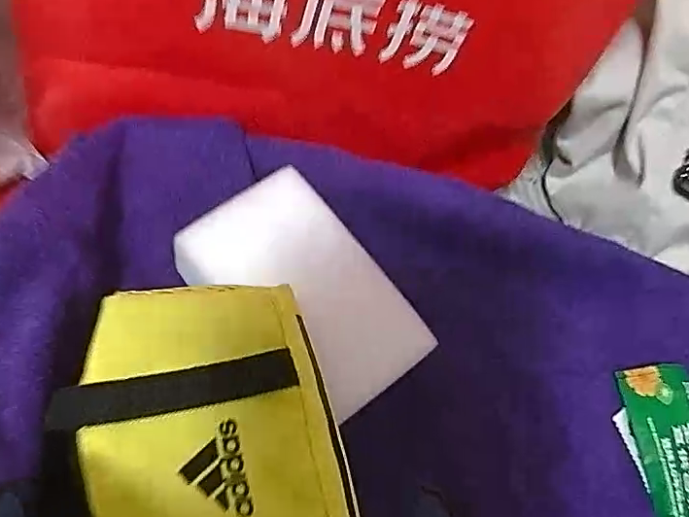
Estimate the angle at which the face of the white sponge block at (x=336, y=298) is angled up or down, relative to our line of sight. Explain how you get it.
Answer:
Normal (right, down, forward): x=0.32, y=-0.39, z=-0.86
Result: Up by 20°
